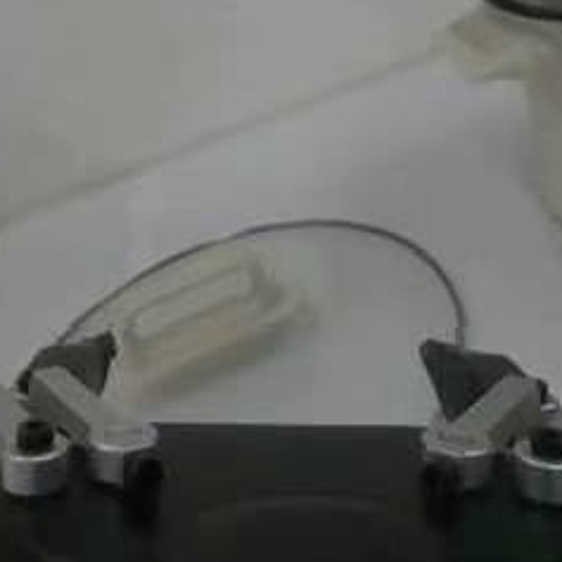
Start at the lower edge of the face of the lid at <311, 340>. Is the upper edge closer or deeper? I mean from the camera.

Deeper

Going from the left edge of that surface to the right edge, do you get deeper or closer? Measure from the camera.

Closer

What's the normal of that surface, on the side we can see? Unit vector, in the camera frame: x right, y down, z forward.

x=-0.31, y=-0.77, z=-0.56

